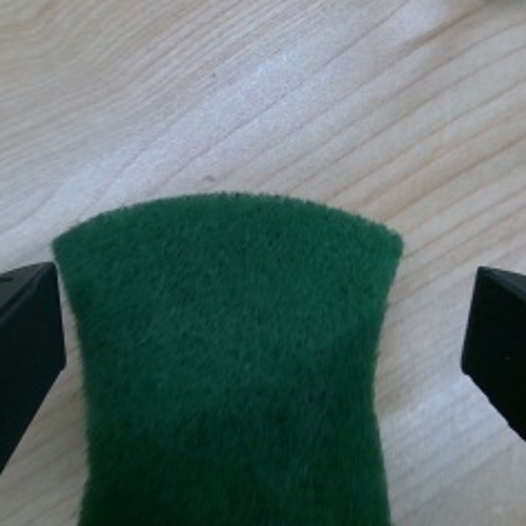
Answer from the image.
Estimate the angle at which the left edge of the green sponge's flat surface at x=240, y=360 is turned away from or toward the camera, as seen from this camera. Toward the camera by 2°.
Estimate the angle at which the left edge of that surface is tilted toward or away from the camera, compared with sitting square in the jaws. Away from the camera by 1°.
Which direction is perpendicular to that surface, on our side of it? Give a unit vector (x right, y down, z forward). [0.08, -0.14, -0.99]
